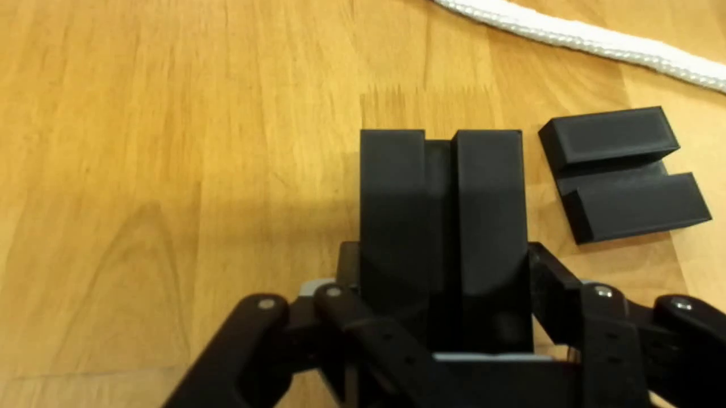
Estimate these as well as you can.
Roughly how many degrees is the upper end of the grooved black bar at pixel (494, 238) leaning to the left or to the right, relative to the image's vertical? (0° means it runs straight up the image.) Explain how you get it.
Ends: upper (491, 128); lower (497, 352)
Result: Left by 2°.
